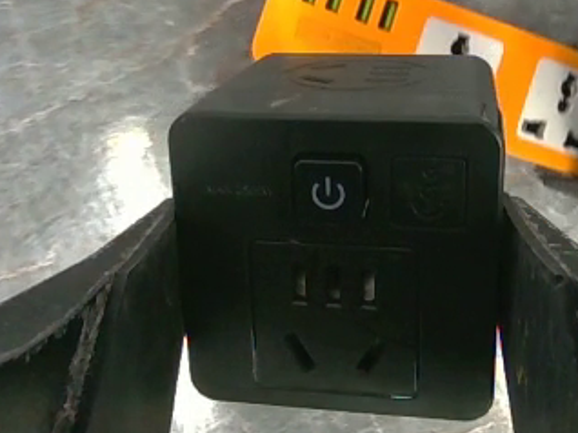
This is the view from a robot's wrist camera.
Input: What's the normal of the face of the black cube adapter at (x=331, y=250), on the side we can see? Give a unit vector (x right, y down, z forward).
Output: x=-0.20, y=0.30, z=-0.93
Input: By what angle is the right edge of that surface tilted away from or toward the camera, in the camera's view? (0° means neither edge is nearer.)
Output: 9° toward
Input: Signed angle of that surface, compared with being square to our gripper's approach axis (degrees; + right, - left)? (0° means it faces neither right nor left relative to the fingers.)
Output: -9
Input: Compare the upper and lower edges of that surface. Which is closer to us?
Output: Upper
